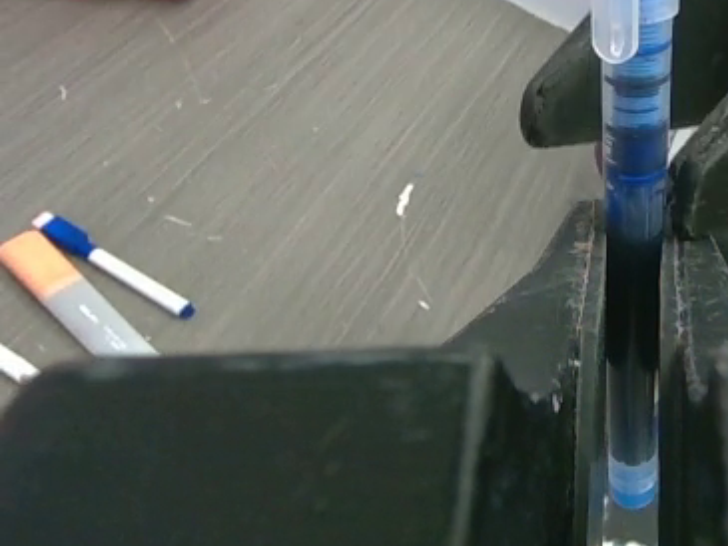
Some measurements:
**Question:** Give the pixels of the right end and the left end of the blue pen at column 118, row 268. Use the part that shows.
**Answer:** column 193, row 315 and column 36, row 218

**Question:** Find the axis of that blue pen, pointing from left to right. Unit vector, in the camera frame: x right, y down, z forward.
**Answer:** x=0.82, y=0.54, z=-0.17

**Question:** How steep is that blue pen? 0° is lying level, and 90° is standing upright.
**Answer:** 3°

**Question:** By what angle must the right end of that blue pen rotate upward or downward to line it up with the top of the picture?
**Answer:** turn it 32° up

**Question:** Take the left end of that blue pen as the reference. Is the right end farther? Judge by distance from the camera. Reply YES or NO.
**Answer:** NO

